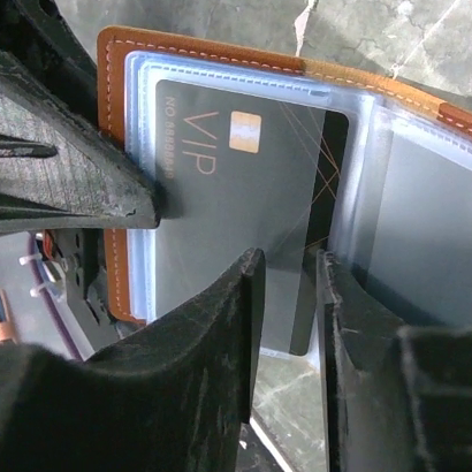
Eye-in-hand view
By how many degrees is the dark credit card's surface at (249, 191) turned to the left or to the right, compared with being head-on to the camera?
left by 18 deg
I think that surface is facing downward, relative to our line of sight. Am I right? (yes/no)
yes
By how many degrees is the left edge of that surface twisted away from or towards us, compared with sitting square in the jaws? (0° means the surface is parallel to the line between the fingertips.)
away by 10 deg
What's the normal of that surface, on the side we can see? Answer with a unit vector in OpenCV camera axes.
x=-0.31, y=0.46, z=-0.83
